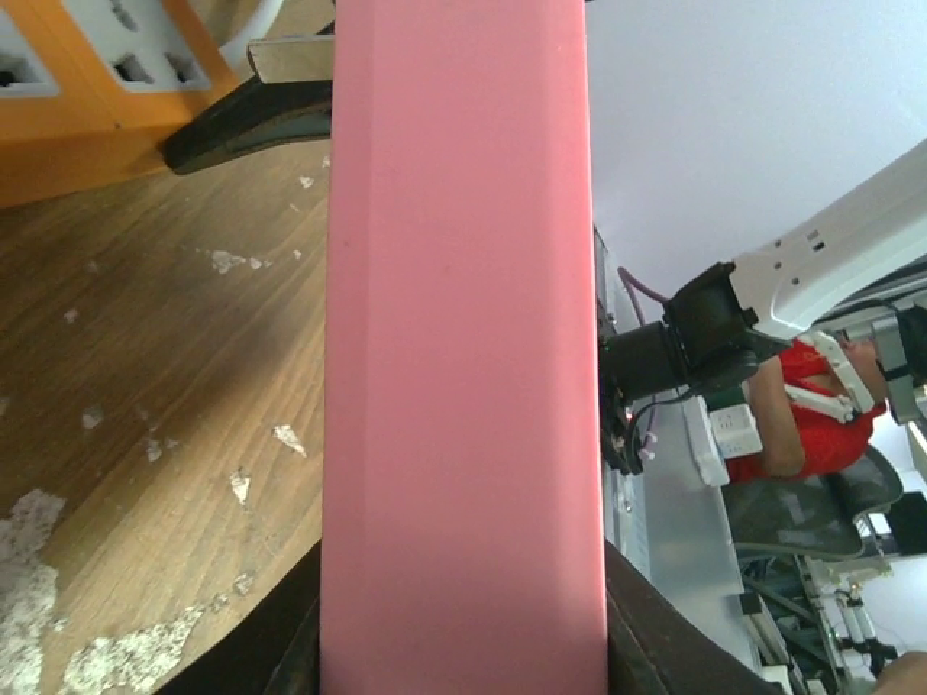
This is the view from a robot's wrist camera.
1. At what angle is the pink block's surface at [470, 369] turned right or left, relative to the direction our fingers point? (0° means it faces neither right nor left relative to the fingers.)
right by 1°
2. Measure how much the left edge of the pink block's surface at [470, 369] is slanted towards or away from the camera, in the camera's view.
towards by 1°
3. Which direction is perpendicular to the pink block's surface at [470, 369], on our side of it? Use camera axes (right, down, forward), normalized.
(0.00, -0.15, -0.99)
